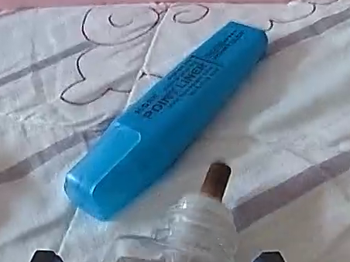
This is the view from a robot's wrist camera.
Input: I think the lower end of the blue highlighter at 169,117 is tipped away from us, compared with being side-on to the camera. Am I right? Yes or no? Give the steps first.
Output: Ends: lower 82,211; upper 256,24
Axis, upper to lower (right, down, forward): (-0.58, 0.64, -0.51)
Result: No
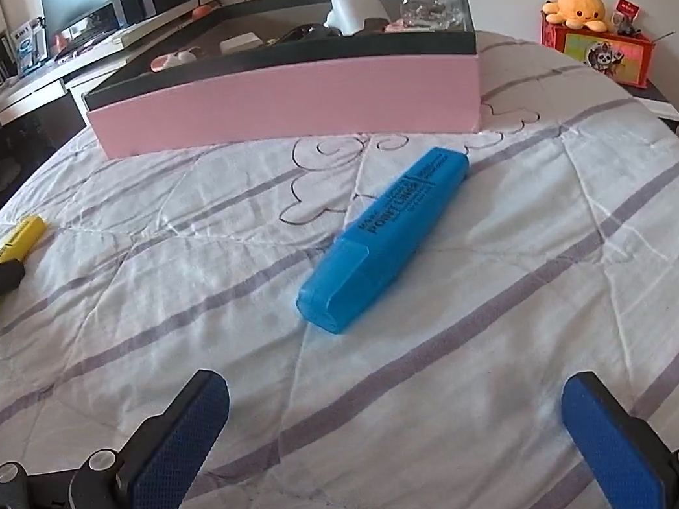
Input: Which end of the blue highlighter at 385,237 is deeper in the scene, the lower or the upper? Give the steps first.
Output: Ends: lower 313,325; upper 459,150
Axis, upper to lower (right, down, forward): (-0.58, 0.65, -0.50)
Result: The upper end
